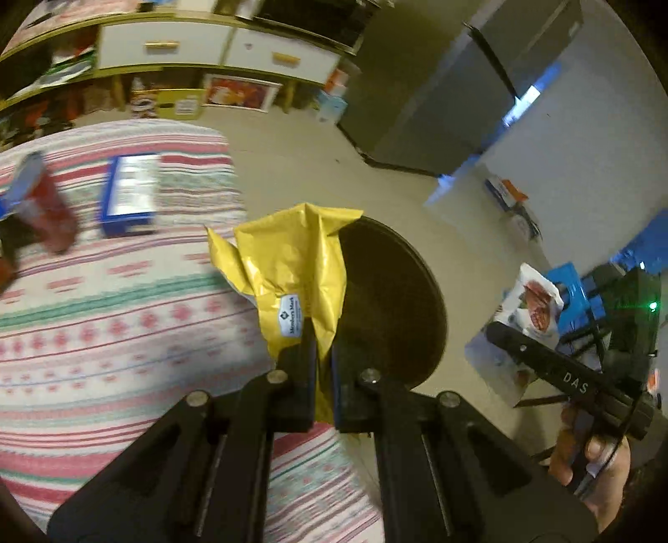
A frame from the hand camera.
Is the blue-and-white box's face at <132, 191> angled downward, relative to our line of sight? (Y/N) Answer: N
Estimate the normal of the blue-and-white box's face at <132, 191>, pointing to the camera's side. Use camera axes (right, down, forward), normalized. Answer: [0.47, -0.46, -0.75]
